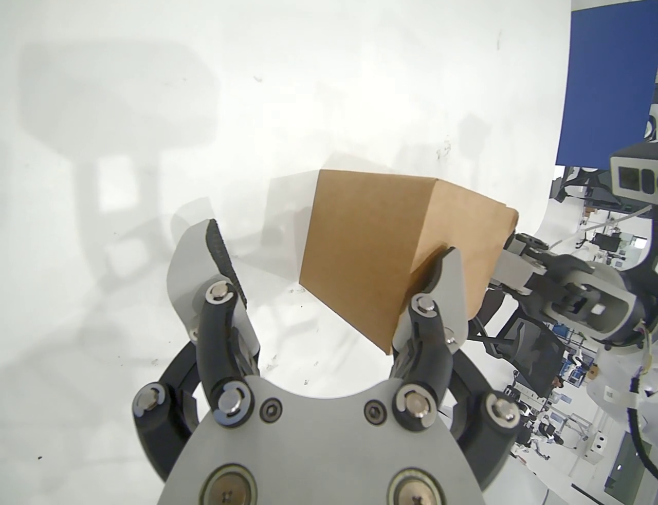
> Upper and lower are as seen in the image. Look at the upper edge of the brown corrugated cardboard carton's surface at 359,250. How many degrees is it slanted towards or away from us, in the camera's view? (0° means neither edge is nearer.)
towards by 1 deg
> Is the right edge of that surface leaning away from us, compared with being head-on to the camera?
nope
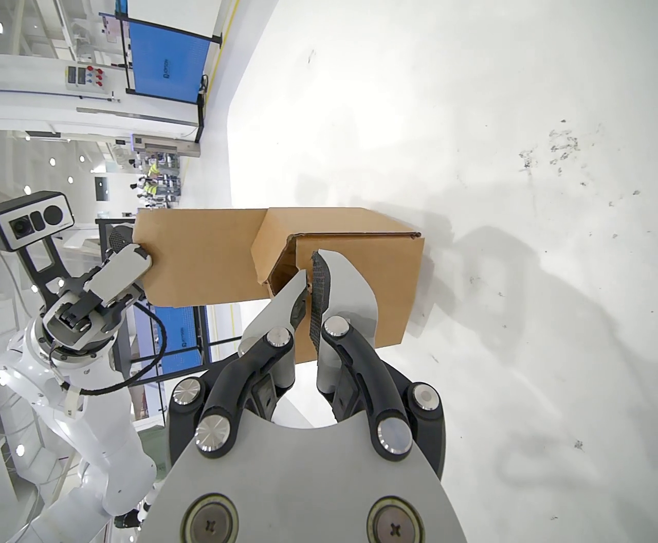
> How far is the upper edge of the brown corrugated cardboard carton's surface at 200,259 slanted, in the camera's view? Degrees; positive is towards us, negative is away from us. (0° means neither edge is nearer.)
20
